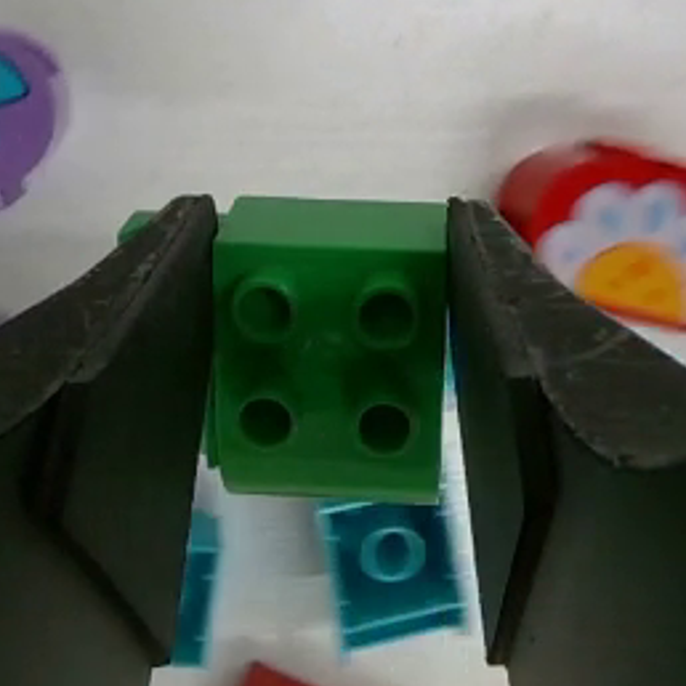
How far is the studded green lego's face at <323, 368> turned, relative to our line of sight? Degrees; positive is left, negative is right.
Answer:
5
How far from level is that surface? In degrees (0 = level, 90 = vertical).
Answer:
15°
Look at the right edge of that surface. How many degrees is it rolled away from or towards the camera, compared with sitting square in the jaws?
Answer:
Towards by 2°
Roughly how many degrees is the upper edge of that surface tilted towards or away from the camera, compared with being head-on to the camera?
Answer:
Towards by 26°
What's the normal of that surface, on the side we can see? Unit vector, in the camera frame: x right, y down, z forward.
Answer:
[-0.05, 0.42, -0.90]
